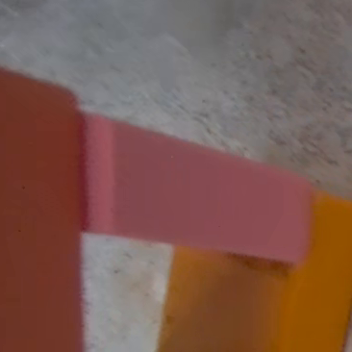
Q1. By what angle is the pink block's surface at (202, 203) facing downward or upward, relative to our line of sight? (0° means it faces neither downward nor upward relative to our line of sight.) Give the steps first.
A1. Normal (right, down, forward): (0.62, 0.00, -0.79)
Result: 1° down

